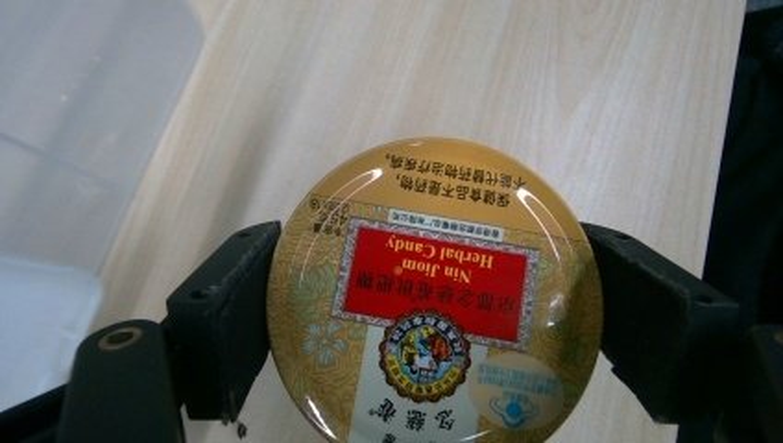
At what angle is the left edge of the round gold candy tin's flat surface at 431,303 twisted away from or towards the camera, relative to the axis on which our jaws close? 0°
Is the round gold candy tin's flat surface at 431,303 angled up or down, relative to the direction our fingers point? up
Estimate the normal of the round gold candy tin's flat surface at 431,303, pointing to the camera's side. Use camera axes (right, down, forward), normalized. [0.00, -0.12, -0.99]
